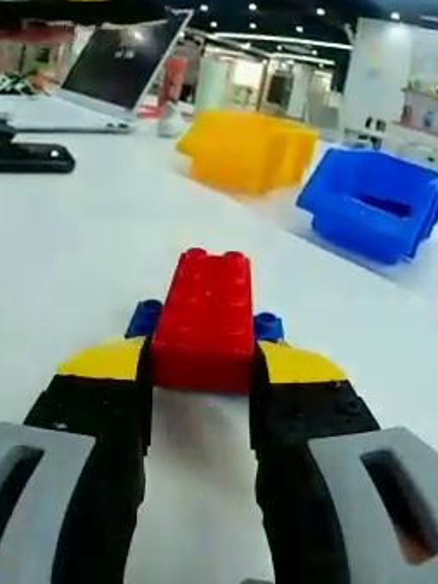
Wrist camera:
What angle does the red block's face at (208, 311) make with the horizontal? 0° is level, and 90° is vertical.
13°.

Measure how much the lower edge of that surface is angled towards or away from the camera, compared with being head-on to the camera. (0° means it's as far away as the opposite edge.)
Towards by 50°.

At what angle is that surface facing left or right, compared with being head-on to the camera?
Left by 3°.

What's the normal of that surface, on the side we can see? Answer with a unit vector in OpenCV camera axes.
[-0.02, -0.80, -0.60]

